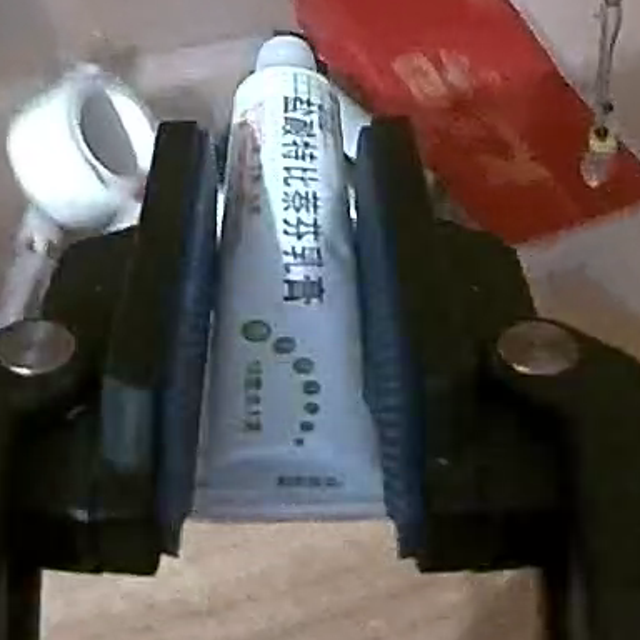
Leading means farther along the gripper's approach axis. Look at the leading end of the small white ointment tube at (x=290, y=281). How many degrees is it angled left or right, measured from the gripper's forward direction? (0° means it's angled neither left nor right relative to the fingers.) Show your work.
Ends: upper (x=295, y=35); lower (x=285, y=524)
Axis, lower to upper (right, down, forward): (-0.01, -0.77, 0.64)
Fingers: (-0.04, -0.63, 0.78)
Result: right by 1°
